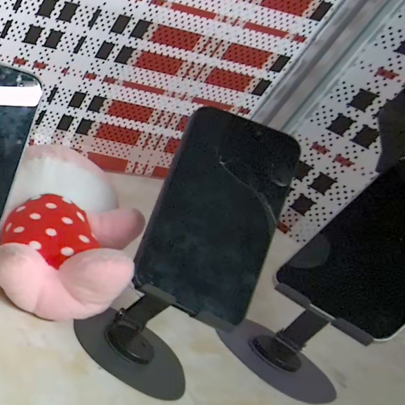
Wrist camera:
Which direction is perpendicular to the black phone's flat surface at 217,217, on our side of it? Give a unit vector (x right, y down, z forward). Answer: x=0.50, y=-0.25, z=-0.83
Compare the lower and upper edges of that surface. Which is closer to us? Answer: lower
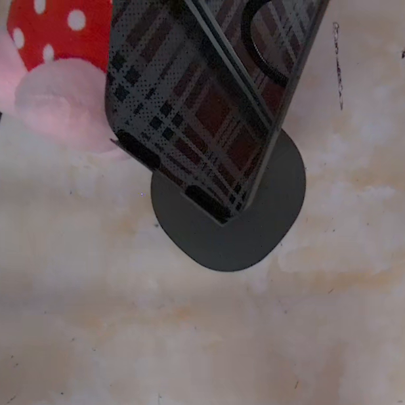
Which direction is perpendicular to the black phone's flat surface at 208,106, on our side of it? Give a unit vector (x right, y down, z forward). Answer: x=-0.54, y=0.36, z=-0.76
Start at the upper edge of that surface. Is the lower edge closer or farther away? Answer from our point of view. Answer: farther away
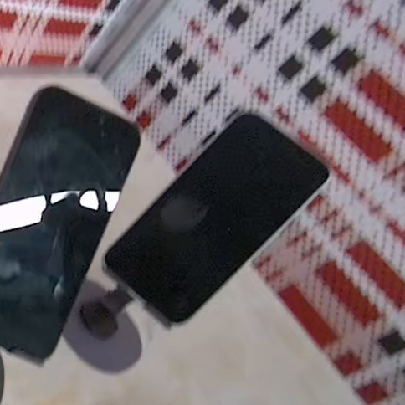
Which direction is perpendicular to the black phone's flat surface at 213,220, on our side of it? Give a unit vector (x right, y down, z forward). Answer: x=0.27, y=-0.19, z=-0.94
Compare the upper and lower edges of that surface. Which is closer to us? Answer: lower
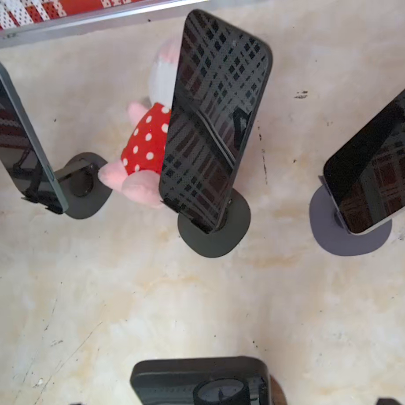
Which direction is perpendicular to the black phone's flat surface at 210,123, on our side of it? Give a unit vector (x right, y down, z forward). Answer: x=-0.59, y=0.33, z=-0.74
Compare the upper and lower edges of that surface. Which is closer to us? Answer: upper
